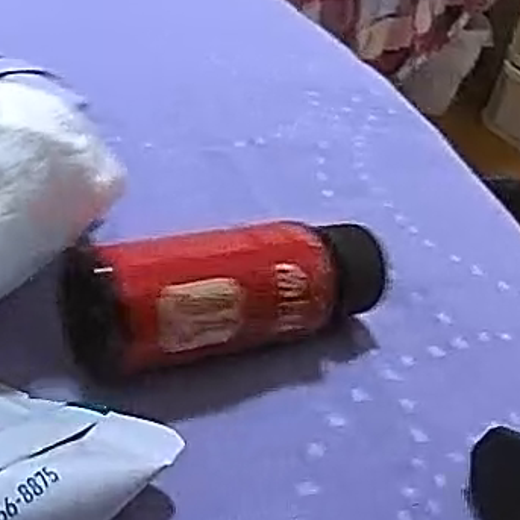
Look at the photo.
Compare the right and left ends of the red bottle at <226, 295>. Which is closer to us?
the left end
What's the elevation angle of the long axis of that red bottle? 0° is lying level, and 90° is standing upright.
2 deg
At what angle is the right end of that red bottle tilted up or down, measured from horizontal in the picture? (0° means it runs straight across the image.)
up by 11 deg
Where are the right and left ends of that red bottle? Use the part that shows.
<387, 264> and <64, 329>
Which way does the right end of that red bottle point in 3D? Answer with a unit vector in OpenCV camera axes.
(0.81, -0.16, 0.57)
